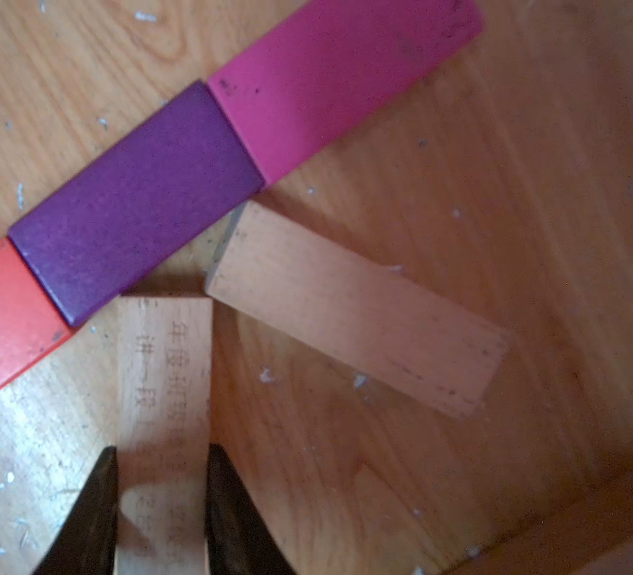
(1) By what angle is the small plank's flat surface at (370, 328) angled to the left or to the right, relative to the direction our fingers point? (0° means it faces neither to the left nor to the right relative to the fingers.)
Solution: left by 2 degrees
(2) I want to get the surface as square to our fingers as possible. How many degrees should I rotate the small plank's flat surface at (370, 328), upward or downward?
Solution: turn it down by 21 degrees
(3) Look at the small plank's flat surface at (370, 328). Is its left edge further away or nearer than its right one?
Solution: nearer
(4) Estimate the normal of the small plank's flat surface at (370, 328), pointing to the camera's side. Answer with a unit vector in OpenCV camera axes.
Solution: x=0.40, y=0.12, z=-0.91
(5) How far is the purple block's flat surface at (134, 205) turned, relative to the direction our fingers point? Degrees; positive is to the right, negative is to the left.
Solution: 0
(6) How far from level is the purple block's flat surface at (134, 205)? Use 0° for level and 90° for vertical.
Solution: 2 degrees
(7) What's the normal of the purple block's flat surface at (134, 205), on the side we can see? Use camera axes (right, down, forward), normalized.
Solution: x=0.41, y=0.15, z=-0.90
